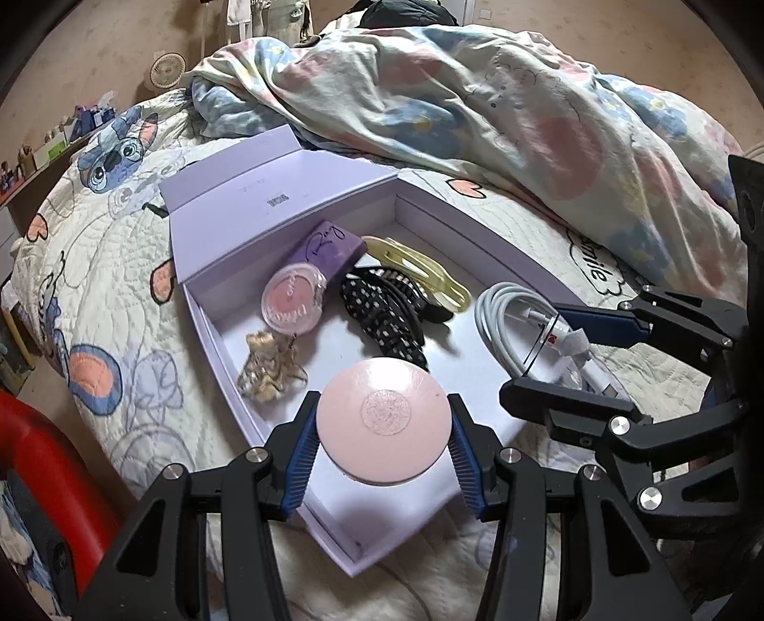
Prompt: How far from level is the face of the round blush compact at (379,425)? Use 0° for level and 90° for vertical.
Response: 4 deg

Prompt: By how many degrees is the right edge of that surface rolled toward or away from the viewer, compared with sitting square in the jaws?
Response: 1 deg away

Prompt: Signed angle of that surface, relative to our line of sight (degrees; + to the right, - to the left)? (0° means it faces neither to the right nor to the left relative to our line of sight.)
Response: 1

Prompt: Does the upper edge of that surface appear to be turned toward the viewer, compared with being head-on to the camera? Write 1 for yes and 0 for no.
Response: 0

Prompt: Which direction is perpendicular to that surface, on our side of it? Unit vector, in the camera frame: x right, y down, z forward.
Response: x=0.03, y=-0.63, z=-0.77

